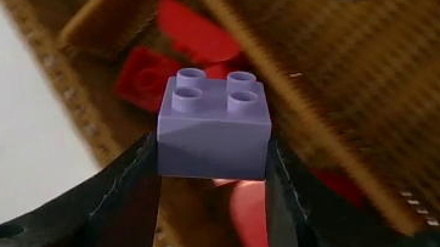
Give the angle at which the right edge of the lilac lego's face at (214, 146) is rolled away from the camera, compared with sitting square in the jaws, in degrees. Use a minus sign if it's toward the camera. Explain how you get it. Normal (right, down, forward): [0.01, 0.42, -0.91]
Line between the fingertips: [1.00, 0.00, -0.03]
Result: 2
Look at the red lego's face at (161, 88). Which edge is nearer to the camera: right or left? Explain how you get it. Normal (right, down, forward): [-0.19, -0.07, -0.98]
Result: Right
